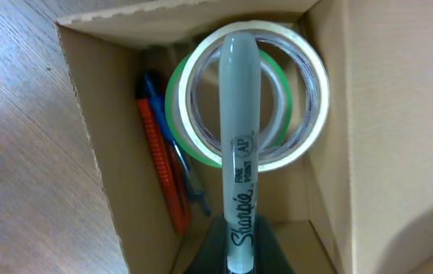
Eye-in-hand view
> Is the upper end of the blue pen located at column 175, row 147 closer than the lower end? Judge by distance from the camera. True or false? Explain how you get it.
Ends: upper column 142, row 74; lower column 208, row 216
Axis, lower to upper (right, down, forward): x=-0.28, y=-0.82, z=-0.50
Result: True.
